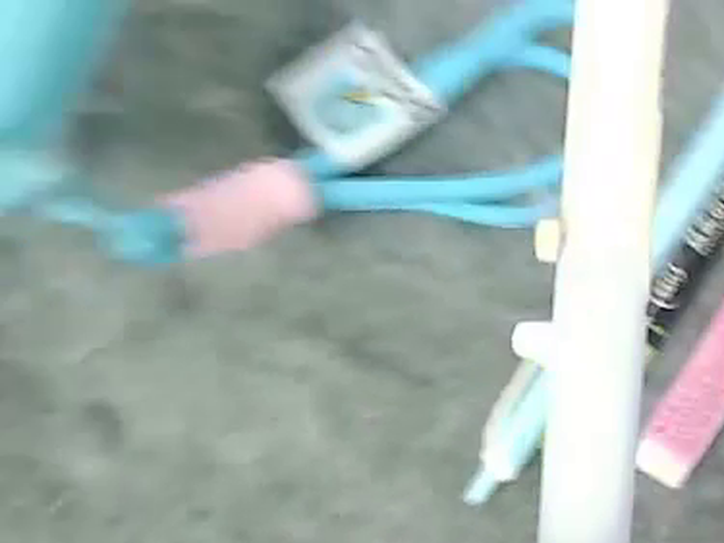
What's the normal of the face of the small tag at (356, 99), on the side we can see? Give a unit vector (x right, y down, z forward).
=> (-0.16, -0.19, -0.97)
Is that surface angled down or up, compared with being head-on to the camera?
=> up
